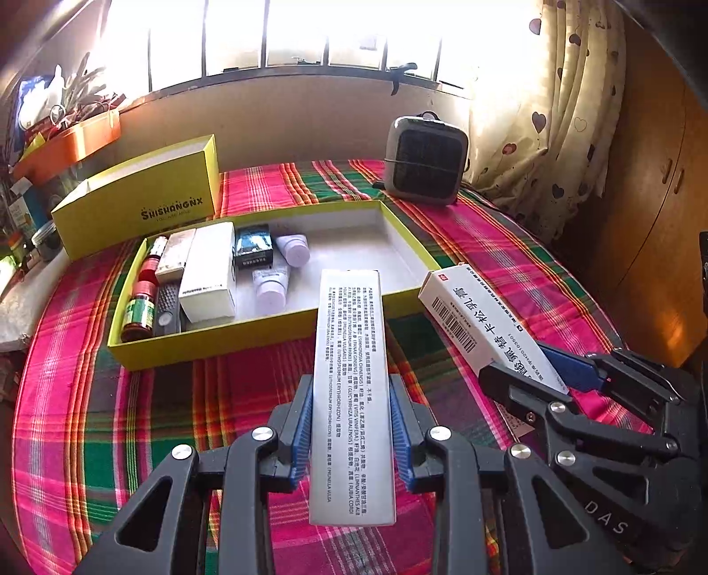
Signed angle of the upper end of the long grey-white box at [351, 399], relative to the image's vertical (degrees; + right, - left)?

1

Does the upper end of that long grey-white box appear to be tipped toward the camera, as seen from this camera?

No

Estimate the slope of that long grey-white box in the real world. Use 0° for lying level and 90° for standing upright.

7 deg

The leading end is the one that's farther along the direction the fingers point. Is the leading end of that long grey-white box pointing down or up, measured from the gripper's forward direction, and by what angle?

Up by 40 deg

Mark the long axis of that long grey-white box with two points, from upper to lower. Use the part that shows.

[354, 269] and [349, 527]

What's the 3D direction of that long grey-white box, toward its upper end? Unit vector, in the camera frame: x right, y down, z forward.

[0.01, -0.77, 0.64]

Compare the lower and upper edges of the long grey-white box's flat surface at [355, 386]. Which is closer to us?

The lower edge

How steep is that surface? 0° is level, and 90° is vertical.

8 deg

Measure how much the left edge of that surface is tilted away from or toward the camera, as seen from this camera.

Toward the camera by 2 deg

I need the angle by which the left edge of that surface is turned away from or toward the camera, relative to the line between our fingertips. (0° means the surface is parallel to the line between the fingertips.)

0 deg

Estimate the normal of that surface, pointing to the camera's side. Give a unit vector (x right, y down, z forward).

[0.02, -0.64, -0.77]

